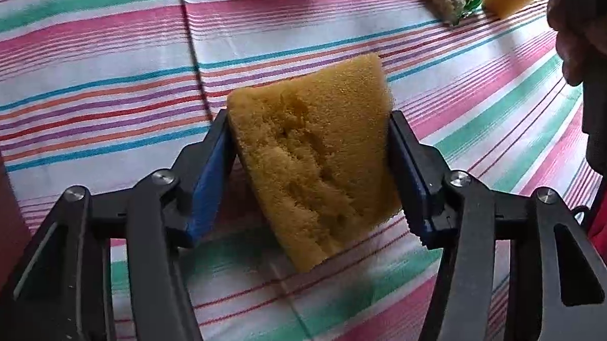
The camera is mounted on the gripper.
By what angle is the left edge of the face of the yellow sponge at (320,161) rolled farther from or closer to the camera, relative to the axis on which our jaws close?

9 degrees closer to the camera

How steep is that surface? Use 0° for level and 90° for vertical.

22 degrees

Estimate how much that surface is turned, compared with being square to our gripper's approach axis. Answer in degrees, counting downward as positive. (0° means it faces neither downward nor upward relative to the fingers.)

-31

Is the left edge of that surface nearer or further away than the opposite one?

nearer

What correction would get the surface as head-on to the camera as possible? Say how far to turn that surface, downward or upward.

turn it 8 degrees upward

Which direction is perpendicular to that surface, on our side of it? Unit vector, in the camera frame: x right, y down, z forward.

x=0.16, y=0.16, z=-0.97

